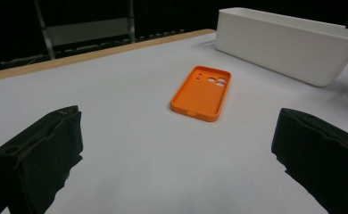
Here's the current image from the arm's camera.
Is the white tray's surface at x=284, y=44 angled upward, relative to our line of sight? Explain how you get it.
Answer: Normal (right, down, forward): [-0.73, 0.39, -0.56]
Result: No
